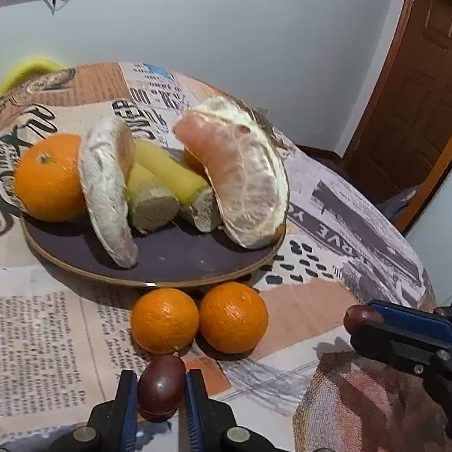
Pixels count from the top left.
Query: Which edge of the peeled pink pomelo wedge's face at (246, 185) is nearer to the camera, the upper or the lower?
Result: Lower
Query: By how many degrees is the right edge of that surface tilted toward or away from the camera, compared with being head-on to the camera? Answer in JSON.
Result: {"direction": "toward", "degrees": 5}
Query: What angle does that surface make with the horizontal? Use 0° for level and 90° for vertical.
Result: 51 degrees
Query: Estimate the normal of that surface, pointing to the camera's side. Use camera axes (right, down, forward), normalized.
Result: x=-0.16, y=-0.15, z=-0.98
